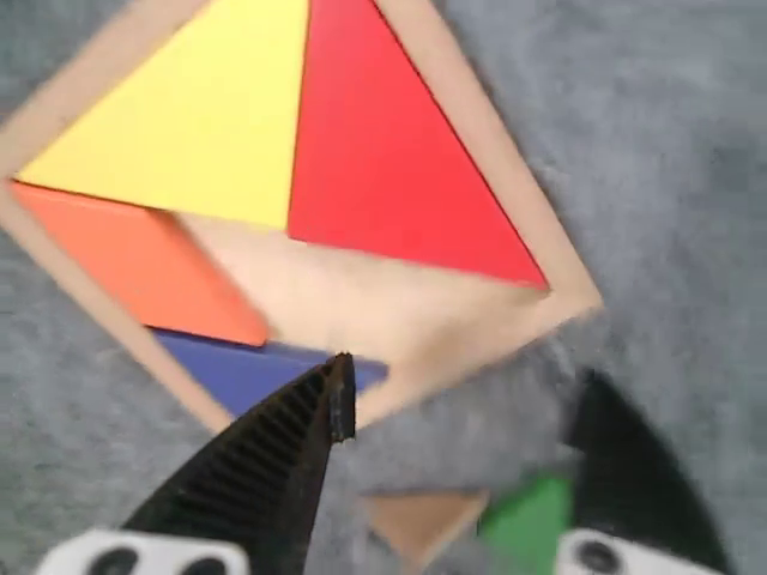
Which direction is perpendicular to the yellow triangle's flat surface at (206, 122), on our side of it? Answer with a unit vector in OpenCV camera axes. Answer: [-0.07, 0.44, -0.89]
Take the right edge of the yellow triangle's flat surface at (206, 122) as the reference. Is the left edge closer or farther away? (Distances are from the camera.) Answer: Farther away.
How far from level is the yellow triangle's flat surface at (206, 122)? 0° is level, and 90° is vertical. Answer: 1°.
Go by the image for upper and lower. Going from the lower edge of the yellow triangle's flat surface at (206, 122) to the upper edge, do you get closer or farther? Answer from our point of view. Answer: Closer.
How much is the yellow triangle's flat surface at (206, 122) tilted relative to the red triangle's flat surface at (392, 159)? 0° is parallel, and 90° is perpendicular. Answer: 1°.
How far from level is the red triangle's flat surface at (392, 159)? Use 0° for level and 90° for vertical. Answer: 1°.
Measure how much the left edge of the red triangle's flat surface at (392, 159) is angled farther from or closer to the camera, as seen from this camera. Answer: Farther from the camera by 3°.
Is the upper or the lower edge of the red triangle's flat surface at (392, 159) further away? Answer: The lower edge.
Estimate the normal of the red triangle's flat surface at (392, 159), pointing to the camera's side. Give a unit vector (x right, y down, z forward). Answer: [-0.06, 0.43, -0.90]
